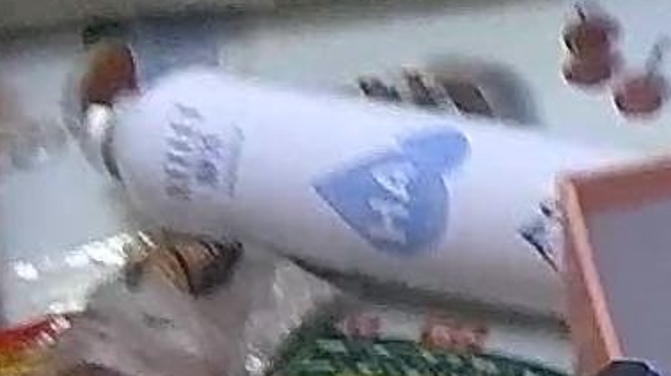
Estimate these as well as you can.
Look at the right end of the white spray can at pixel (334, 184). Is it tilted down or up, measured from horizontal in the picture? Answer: Down.
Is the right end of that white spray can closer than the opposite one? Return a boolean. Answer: True
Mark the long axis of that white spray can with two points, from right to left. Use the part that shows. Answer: (584, 239) and (88, 122)
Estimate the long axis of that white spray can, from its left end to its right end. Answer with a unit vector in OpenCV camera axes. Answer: x=0.91, y=0.20, z=-0.37
